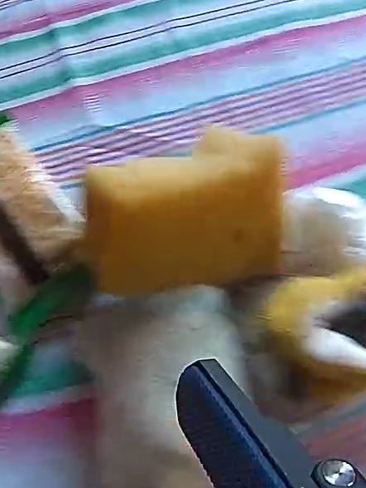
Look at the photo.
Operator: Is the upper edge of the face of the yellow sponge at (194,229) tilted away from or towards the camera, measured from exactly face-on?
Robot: towards
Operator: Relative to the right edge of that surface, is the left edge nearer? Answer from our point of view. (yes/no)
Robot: yes
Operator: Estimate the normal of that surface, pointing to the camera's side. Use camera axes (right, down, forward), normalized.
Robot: [0.44, 0.33, -0.83]
